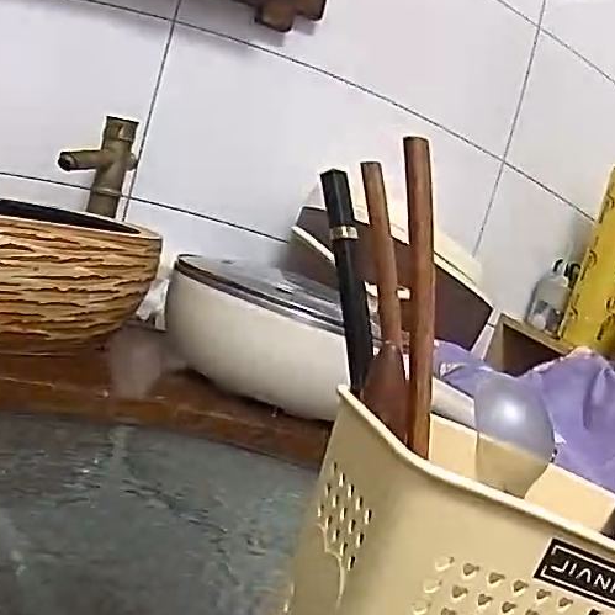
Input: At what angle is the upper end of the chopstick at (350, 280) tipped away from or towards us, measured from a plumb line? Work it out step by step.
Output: Ends: upper (331, 169); lower (364, 393)
Axis, lower to upper (right, down, forward): x=-0.10, y=-0.99, z=0.12
Up: x=0.32, y=-0.94, z=-0.09
Result: 12° away
